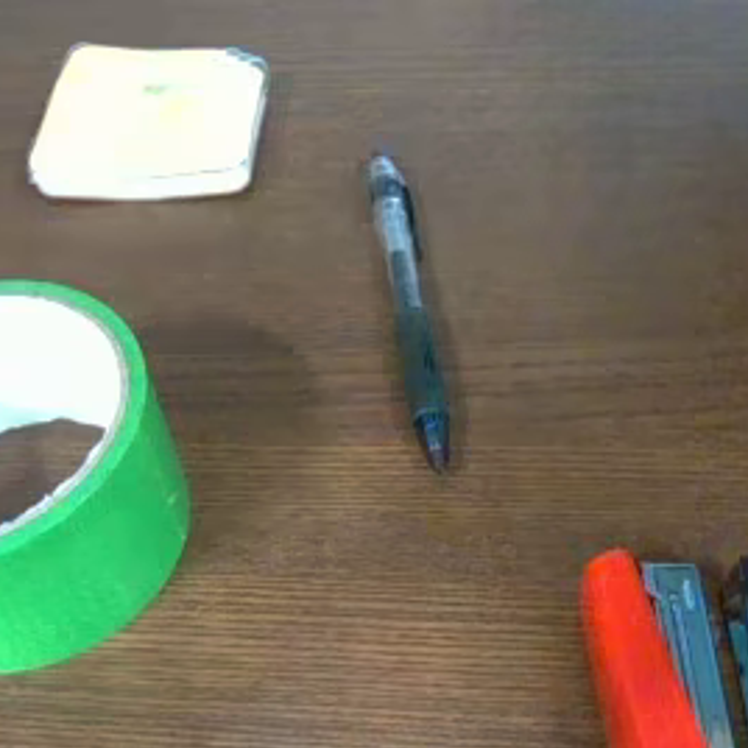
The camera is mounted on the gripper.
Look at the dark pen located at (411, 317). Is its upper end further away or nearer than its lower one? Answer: further away
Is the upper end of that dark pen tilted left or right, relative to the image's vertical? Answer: left
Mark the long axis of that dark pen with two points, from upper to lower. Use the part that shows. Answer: (382, 153) and (438, 471)
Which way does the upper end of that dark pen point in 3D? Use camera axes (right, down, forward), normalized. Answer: [-0.10, -0.72, 0.69]
